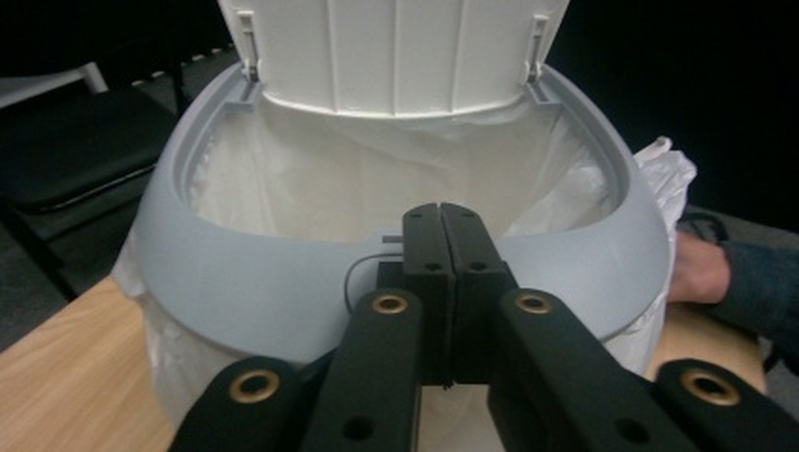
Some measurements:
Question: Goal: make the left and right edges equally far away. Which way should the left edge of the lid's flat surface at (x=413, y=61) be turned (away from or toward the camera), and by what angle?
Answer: turn it 5 degrees away from the camera

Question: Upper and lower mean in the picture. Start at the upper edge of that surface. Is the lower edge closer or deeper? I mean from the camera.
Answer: deeper

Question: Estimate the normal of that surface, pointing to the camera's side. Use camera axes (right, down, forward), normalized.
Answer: x=0.05, y=0.66, z=-0.75

